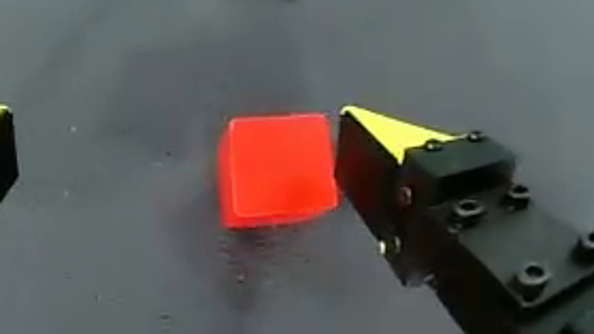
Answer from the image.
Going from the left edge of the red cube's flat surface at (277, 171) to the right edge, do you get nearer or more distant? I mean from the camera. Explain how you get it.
Normal (right, down, forward): (0.26, -0.25, -0.93)
Result: more distant
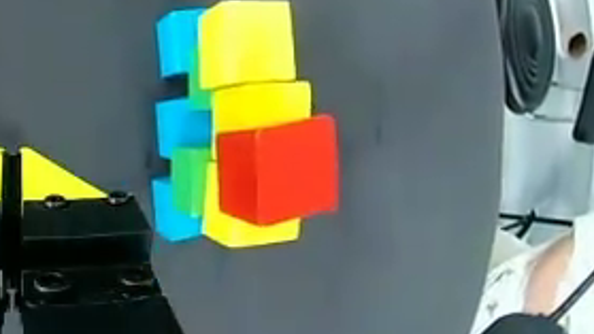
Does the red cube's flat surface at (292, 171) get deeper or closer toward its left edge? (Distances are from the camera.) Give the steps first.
Normal (right, down, forward): (0.48, 0.07, -0.87)
Result: closer
